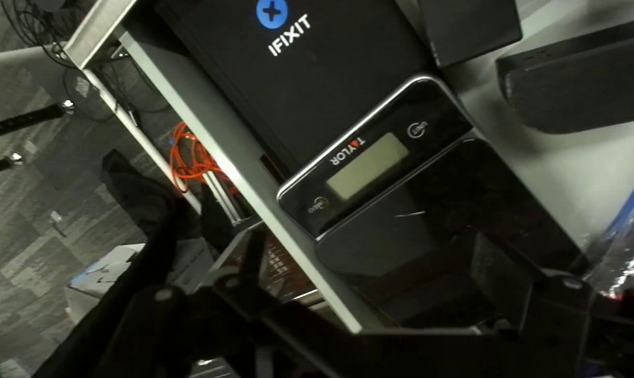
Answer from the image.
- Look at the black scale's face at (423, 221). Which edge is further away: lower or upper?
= The lower edge
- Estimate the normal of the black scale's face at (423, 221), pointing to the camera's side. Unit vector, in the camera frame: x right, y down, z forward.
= [-0.20, 0.42, -0.89]
